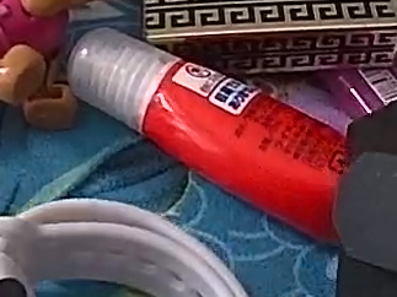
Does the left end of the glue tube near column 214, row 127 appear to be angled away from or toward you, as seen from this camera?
away

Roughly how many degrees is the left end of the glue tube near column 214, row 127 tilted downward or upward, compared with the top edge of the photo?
29° up

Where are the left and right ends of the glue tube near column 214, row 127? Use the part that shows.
column 71, row 49 and column 355, row 206

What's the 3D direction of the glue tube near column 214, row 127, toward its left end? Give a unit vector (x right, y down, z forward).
[-0.84, -0.47, 0.28]

